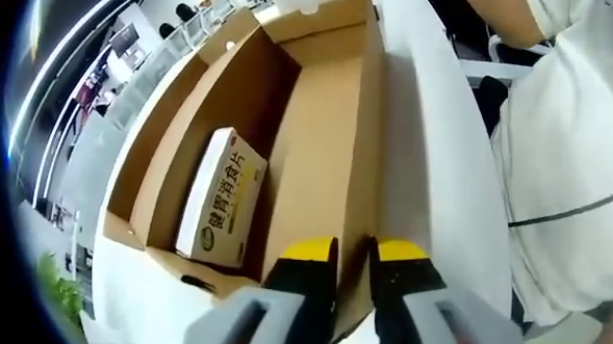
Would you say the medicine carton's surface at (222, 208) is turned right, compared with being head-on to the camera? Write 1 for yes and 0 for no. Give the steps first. Normal (right, down, forward): [0.89, -0.02, -0.46]
Result: 1
